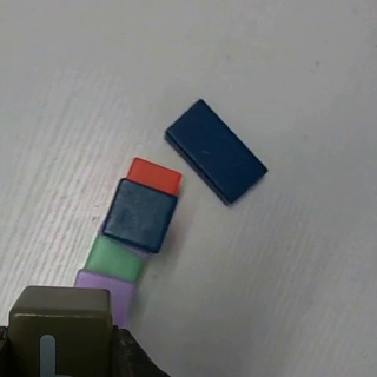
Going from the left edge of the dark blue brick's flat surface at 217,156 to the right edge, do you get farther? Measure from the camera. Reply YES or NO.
YES
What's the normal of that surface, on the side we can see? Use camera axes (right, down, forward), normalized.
(0.13, -0.15, -0.98)
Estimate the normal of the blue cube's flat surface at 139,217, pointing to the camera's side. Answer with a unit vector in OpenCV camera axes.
(0.13, -0.18, -0.98)
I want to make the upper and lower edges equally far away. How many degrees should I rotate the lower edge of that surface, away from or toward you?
Turn it away from me by 7°
